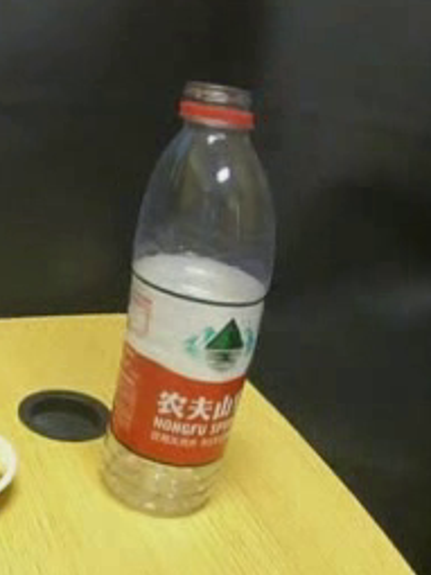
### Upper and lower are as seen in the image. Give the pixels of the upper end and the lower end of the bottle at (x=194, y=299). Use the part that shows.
(x=209, y=84) and (x=148, y=511)

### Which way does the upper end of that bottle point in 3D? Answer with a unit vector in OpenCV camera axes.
x=0.17, y=-0.97, z=-0.16

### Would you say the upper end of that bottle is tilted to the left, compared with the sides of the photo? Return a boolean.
False

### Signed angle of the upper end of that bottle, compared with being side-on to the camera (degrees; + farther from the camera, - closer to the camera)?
-11

